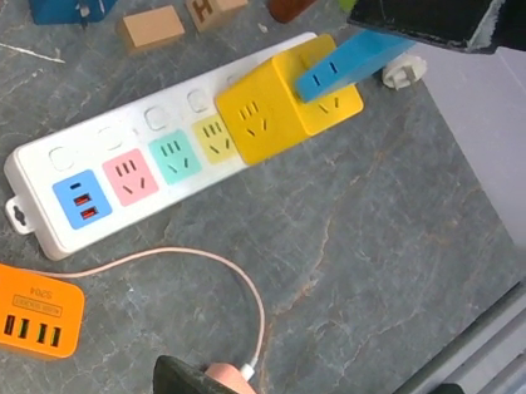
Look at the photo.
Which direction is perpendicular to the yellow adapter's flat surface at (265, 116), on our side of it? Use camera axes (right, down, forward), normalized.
(-0.63, 0.38, -0.68)

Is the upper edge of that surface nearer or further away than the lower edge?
Nearer.

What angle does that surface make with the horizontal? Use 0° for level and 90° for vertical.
88°.

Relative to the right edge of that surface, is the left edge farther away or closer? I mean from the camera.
Farther away.

